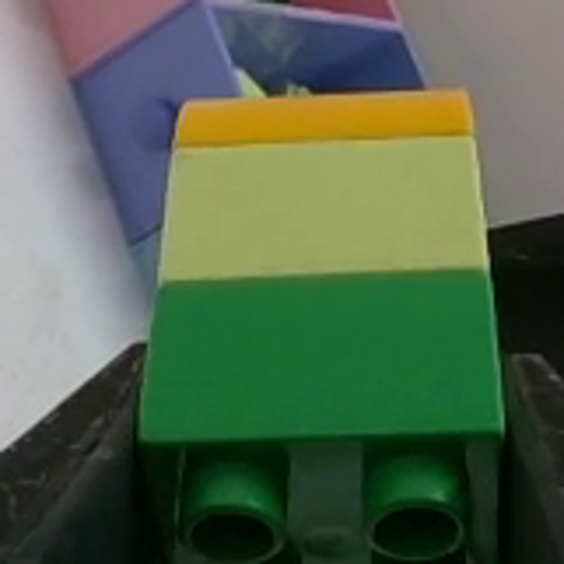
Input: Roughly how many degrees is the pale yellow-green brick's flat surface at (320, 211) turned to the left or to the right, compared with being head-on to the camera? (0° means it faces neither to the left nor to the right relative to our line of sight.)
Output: 9 degrees left
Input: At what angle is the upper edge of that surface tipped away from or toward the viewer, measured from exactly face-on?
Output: 50 degrees away
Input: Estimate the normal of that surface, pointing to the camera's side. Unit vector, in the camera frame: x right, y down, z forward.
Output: x=-0.12, y=-0.73, z=-0.67
